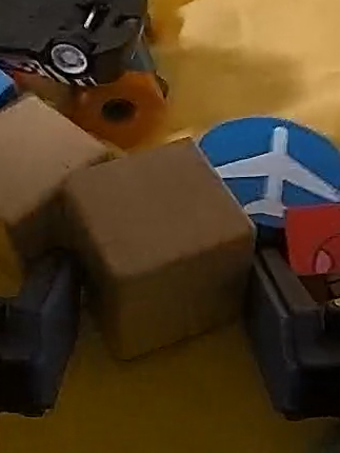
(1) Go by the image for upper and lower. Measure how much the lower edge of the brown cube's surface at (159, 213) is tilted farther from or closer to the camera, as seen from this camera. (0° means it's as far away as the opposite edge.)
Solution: closer to the camera by 37 degrees
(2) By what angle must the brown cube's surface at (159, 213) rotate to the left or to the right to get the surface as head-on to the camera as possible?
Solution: 0 degrees
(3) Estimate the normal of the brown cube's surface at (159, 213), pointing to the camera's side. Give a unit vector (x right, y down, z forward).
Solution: [0.01, -0.58, -0.81]
